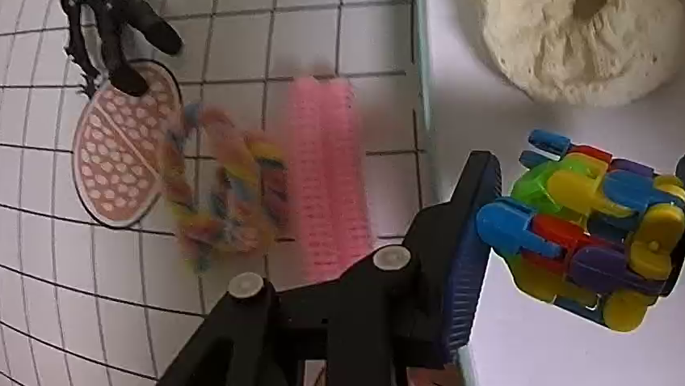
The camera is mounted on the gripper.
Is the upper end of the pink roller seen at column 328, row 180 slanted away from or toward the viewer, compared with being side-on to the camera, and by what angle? 11° away.
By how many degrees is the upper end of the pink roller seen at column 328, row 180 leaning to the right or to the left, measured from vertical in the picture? 5° left.
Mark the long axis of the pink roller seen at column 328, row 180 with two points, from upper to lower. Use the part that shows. column 322, row 78 and column 340, row 280
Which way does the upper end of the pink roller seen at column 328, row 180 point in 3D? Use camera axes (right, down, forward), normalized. (-0.08, -0.98, 0.16)
